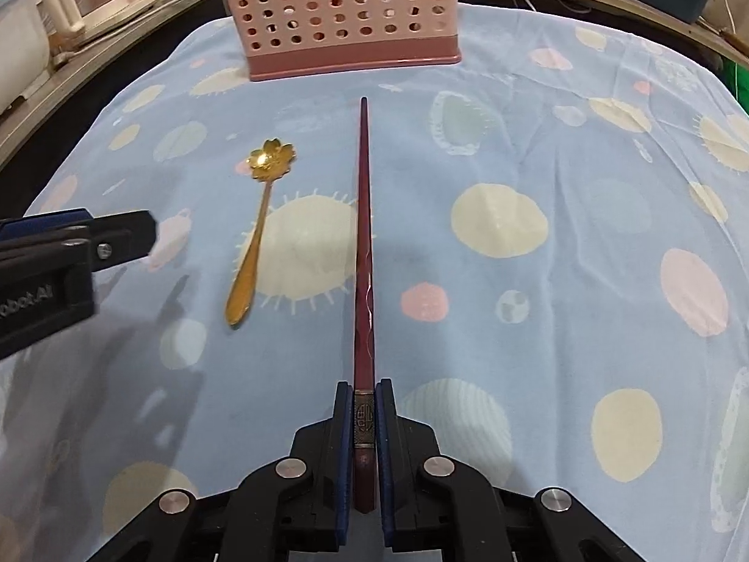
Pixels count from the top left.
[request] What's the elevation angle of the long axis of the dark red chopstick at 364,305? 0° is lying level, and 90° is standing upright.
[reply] 3°
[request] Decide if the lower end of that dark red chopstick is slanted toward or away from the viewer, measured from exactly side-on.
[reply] toward the viewer
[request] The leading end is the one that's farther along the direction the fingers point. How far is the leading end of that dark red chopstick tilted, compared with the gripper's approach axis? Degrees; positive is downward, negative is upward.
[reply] -41
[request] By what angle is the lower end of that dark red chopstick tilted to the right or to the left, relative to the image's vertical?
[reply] 0°
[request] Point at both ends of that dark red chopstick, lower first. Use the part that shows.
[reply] 365,512 and 364,97
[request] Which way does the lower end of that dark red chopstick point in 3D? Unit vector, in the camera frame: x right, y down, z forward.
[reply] [0.02, 0.80, -0.61]
